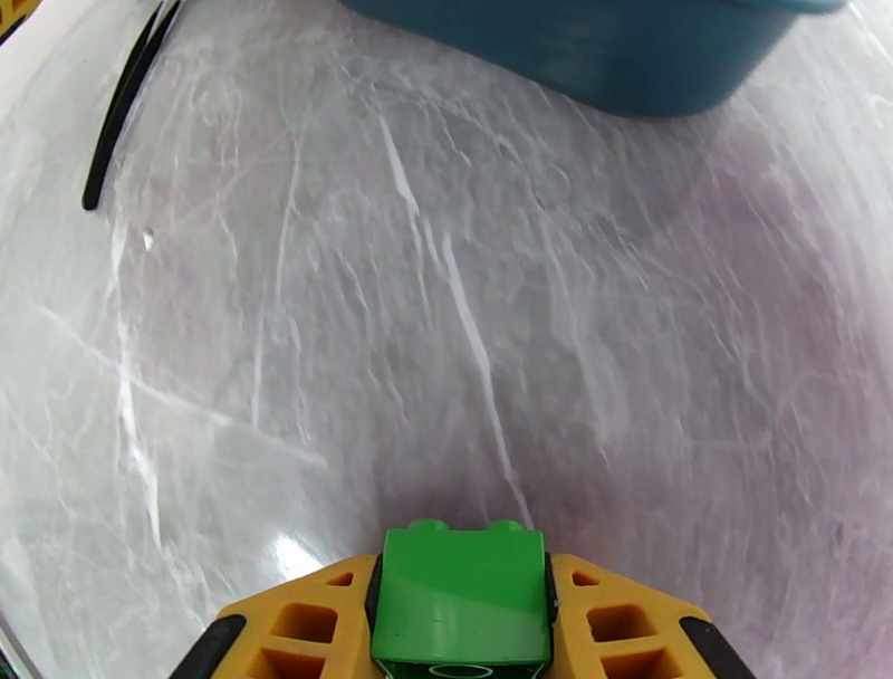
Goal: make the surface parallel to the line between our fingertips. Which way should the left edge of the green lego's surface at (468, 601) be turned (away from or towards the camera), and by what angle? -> turn it 1° towards the camera
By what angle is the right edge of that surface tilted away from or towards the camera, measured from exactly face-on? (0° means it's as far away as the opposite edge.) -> 1° towards
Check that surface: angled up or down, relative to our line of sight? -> up
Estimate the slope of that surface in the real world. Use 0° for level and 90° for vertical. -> 43°
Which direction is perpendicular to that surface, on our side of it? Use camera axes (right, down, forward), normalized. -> (-0.04, -0.78, -0.62)
